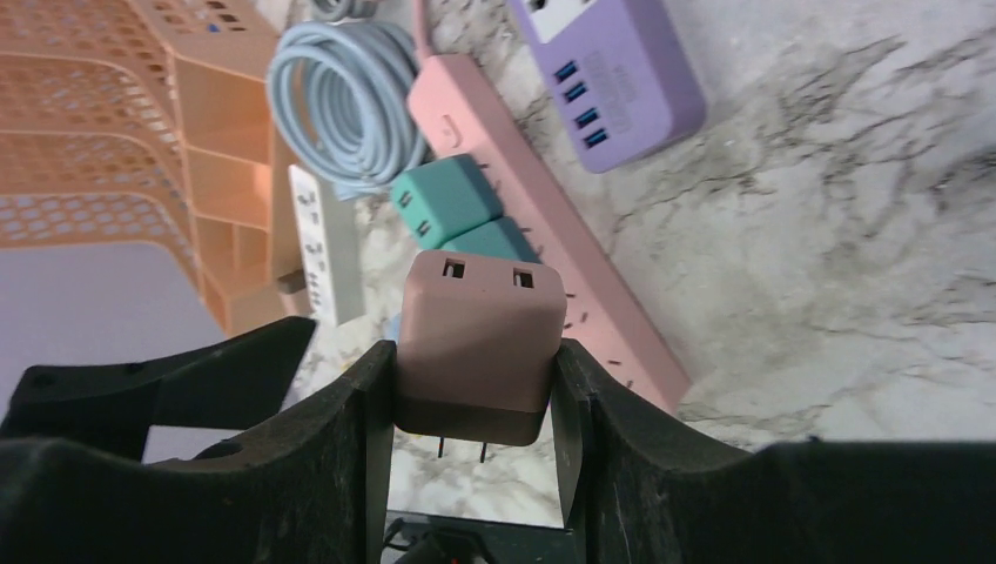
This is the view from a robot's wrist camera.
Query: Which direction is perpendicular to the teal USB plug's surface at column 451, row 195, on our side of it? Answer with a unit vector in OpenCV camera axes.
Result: [0.48, -0.37, -0.80]
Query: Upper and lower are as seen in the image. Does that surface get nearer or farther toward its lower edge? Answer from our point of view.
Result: nearer
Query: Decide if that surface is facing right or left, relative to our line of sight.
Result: right
